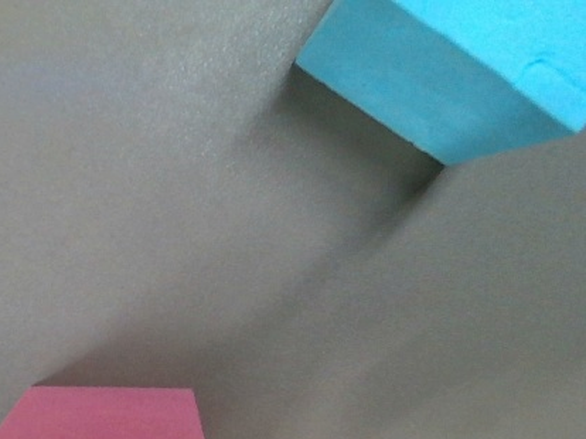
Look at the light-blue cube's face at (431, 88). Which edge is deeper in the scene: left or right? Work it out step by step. Normal (right, down, forward): [-0.53, 0.83, -0.17]
Result: left
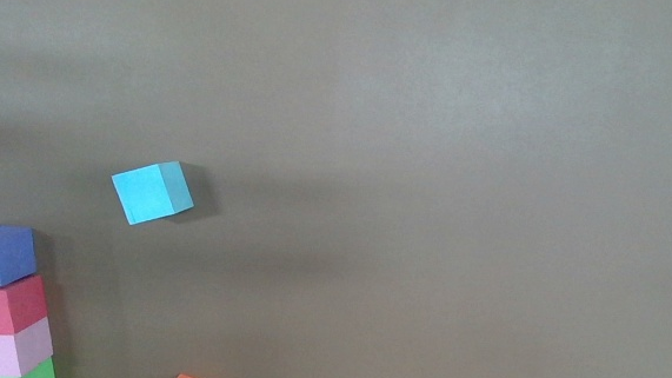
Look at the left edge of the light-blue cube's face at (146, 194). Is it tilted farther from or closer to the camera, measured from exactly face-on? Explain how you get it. Normal (right, down, forward): [-0.14, 0.11, -0.98]
Result: farther
